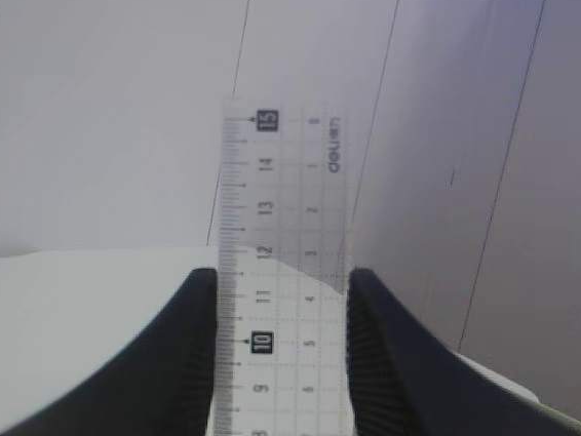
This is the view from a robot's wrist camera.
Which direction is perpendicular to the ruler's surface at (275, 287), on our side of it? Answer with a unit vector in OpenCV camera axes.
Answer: (0.11, 0.03, -0.99)
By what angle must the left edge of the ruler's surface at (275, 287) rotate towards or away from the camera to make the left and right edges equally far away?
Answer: turn it away from the camera by 5 degrees
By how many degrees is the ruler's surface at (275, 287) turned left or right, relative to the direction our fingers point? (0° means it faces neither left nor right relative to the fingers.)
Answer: right by 5 degrees
